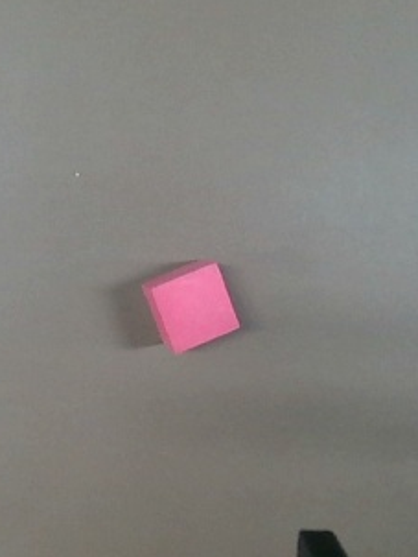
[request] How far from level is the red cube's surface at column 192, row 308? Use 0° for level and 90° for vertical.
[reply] 1°.
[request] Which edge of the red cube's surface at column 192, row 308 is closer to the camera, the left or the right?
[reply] Left.
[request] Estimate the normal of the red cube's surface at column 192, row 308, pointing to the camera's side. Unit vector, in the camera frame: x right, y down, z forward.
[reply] [0.20, 0.06, -0.98]
